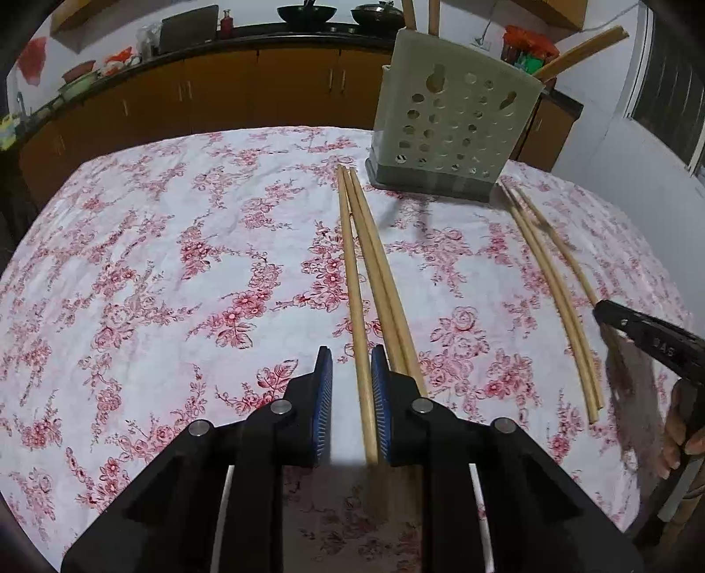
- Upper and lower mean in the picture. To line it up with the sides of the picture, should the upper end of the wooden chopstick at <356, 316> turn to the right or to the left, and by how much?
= Turn it 7 degrees right.
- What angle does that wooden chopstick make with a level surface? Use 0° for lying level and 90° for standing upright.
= 1 degree.
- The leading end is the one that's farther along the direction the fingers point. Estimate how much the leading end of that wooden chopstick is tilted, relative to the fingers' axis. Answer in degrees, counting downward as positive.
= -39
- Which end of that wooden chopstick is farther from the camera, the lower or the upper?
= Upper.
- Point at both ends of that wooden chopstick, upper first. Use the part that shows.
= <339, 165> and <373, 465>
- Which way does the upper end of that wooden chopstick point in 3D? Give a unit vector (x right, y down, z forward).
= x=-0.09, y=-0.81, z=0.59
